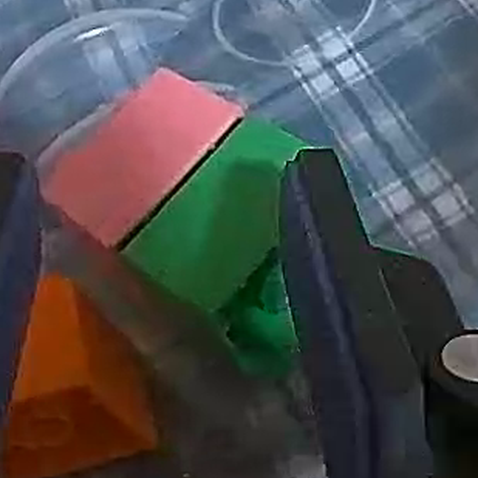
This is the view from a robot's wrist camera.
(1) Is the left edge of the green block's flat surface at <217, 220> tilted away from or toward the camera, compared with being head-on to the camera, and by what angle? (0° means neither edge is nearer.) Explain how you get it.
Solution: Normal (right, down, forward): x=-0.23, y=-0.46, z=-0.86
Result: Away by 16°
